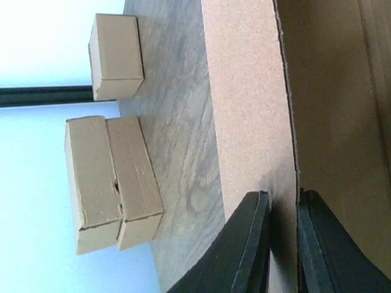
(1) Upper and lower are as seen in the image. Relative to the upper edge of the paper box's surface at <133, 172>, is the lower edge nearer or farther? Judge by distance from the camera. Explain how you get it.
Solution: Normal (right, down, forward): (0.21, -0.58, -0.79)
Result: Nearer.
